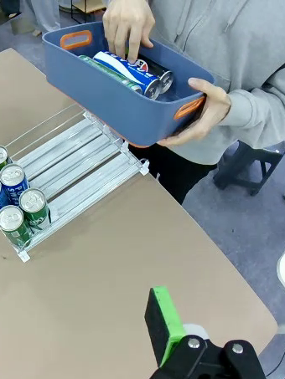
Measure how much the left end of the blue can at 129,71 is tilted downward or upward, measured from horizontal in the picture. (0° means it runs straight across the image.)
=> Up by 30°.
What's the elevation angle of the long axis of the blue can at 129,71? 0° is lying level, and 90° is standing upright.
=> 3°.
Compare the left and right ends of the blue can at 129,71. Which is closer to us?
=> Right.
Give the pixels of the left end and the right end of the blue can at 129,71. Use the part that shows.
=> 96,52 and 162,90
